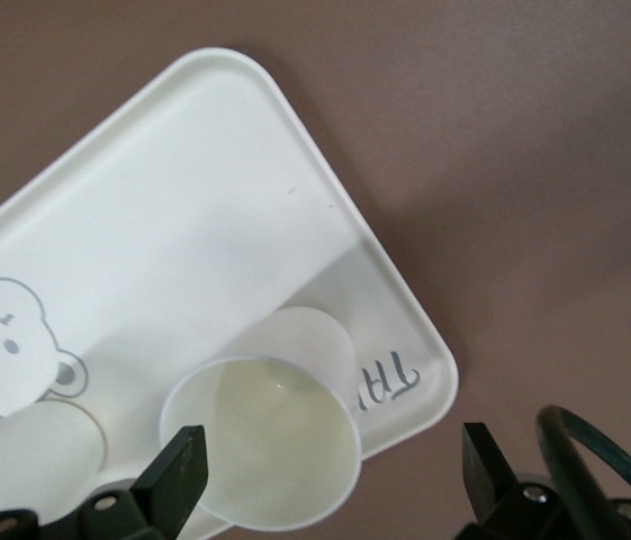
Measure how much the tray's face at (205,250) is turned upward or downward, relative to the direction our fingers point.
downward by 9°
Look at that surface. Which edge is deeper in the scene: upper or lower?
the lower edge
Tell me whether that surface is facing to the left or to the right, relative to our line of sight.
to the left
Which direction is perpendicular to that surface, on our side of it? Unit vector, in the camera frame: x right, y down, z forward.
x=-0.18, y=0.26, z=-0.95
